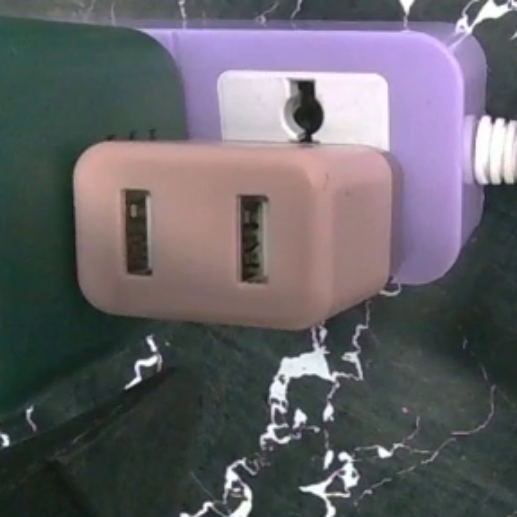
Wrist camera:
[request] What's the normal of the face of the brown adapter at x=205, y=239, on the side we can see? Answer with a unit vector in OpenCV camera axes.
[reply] [-0.39, 0.17, -0.91]
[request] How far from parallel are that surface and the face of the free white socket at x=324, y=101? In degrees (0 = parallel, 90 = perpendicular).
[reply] 8°
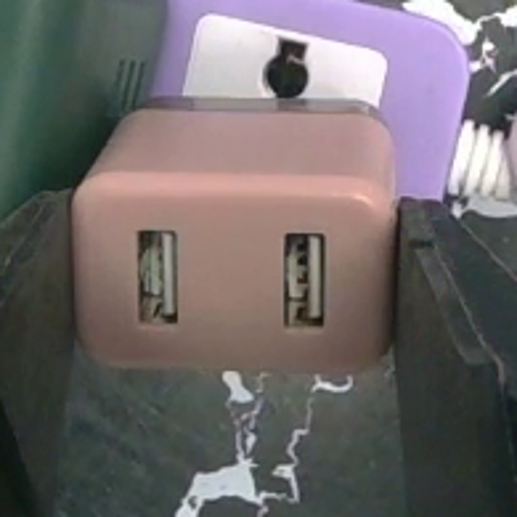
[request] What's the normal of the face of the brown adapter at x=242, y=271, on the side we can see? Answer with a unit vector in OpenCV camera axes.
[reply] [-0.05, 0.25, -0.97]
